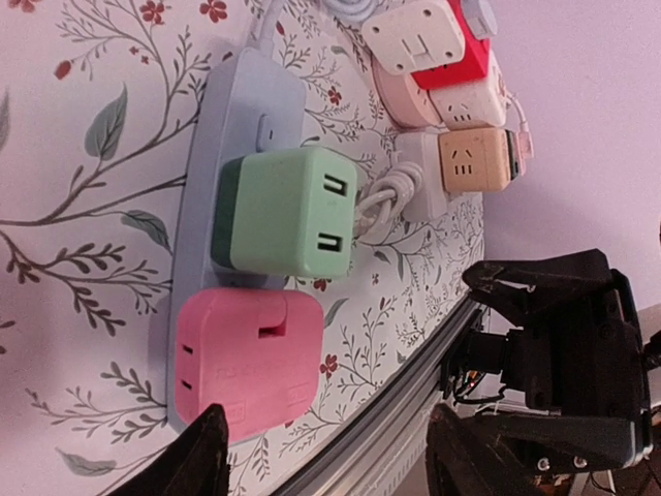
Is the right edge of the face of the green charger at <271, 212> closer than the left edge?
Yes.
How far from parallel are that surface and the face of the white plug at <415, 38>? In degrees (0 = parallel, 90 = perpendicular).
71 degrees.
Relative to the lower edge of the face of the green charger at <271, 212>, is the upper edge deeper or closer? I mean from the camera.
Deeper.
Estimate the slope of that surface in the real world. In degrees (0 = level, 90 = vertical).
88 degrees.
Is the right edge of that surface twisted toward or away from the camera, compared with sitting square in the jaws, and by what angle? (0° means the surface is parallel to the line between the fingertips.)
35 degrees toward the camera.
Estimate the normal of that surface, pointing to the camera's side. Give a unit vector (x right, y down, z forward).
[-0.57, -0.11, -0.82]
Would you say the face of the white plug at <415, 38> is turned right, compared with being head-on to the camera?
No.
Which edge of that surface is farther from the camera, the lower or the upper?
The lower edge.
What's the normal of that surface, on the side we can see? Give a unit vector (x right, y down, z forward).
[-0.29, 0.90, -0.31]
